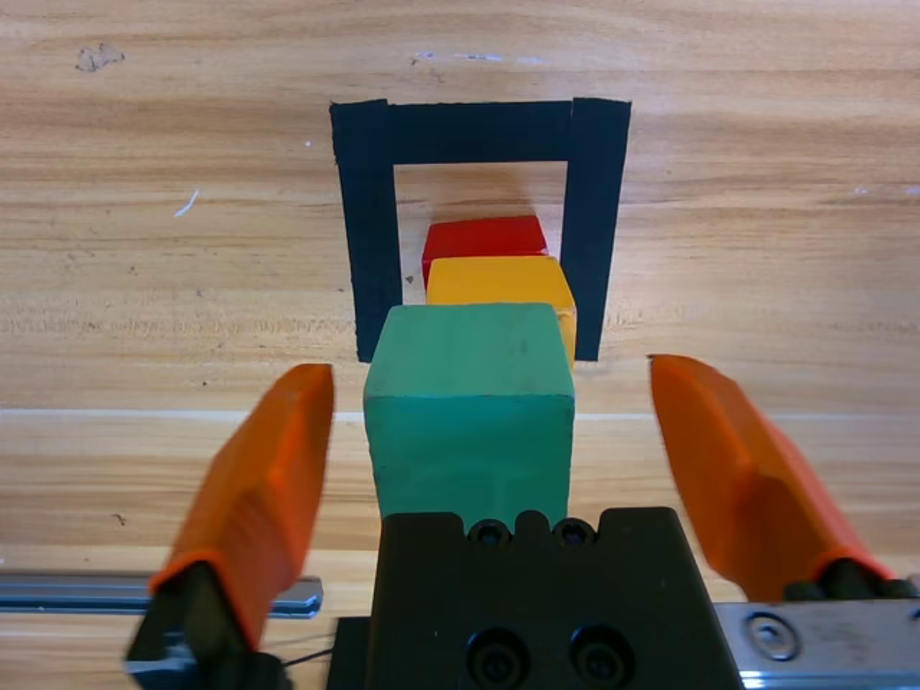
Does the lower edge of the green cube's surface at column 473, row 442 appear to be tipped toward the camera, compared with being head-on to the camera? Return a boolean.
False
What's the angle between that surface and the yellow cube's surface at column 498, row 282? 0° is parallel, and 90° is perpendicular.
85°
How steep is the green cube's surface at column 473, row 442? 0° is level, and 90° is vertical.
2°
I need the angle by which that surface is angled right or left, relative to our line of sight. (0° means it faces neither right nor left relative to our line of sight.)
2° right
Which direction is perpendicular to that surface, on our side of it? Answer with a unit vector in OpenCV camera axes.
x=0.00, y=0.47, z=-0.89
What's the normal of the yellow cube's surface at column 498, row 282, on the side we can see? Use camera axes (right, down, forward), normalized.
x=-0.07, y=-0.84, z=-0.53
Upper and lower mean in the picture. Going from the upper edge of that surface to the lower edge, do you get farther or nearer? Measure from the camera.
Nearer
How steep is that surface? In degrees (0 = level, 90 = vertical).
87°
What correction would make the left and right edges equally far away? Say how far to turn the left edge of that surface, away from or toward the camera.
Turn it 4° toward the camera
